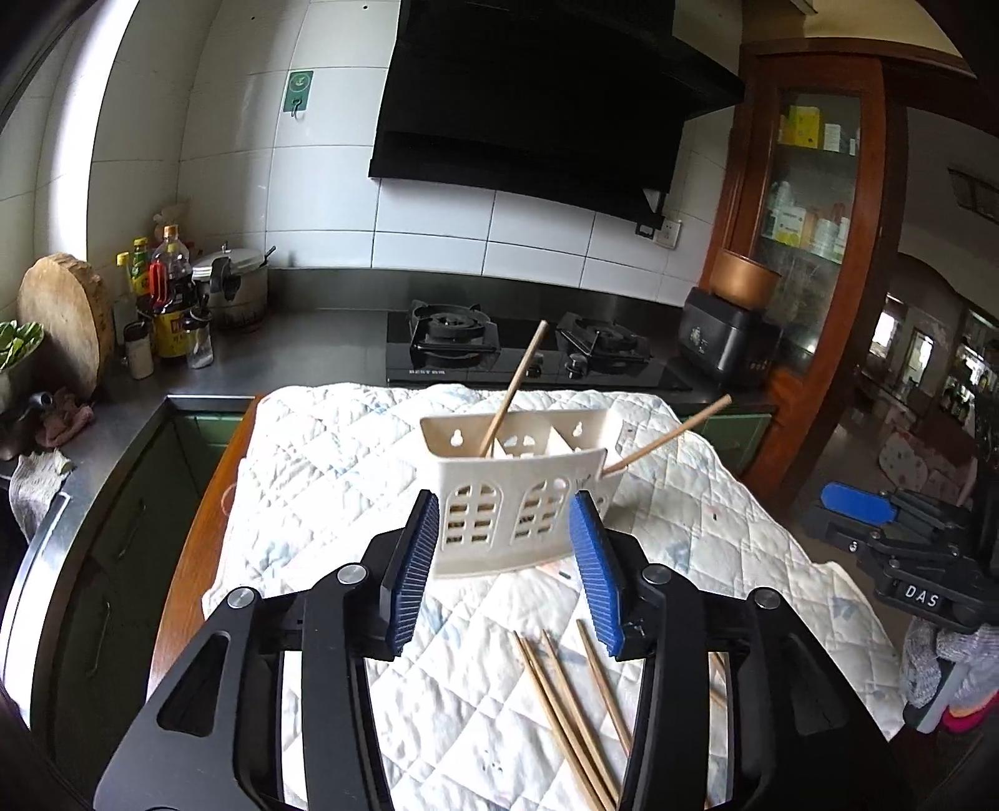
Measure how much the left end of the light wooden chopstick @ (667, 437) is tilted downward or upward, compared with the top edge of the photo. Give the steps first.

Ends: left (601, 475); right (731, 397)
Result: Downward by 31°

